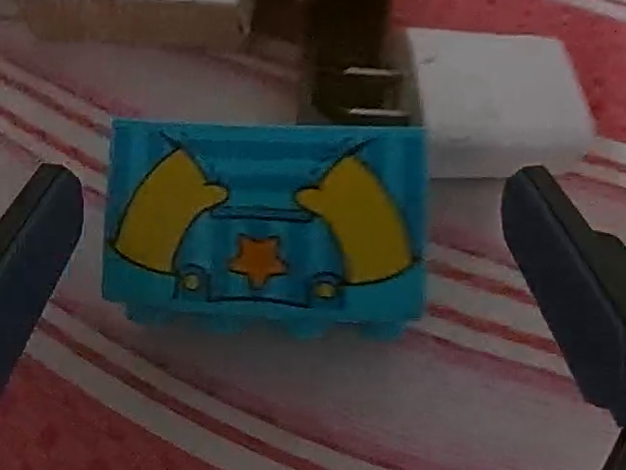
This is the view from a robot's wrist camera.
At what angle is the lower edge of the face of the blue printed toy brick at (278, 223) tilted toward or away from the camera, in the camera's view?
0 degrees

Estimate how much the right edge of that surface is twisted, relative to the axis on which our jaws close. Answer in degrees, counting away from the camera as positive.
-3

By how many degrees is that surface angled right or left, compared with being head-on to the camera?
left by 4 degrees

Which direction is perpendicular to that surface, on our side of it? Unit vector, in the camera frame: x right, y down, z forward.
(-0.01, 0.03, -1.00)

